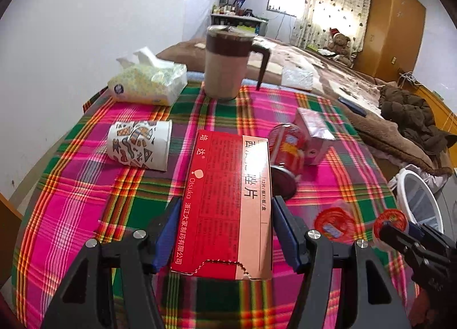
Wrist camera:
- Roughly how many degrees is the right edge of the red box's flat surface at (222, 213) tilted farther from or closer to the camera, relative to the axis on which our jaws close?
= farther from the camera by 5°
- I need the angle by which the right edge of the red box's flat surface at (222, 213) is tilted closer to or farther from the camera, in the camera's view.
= farther from the camera by 5°
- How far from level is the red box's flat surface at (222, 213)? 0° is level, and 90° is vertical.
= 7°
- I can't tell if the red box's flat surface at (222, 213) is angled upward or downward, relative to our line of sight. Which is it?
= upward
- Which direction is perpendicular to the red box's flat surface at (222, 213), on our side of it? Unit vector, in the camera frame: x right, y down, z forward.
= (0.10, -0.55, -0.83)
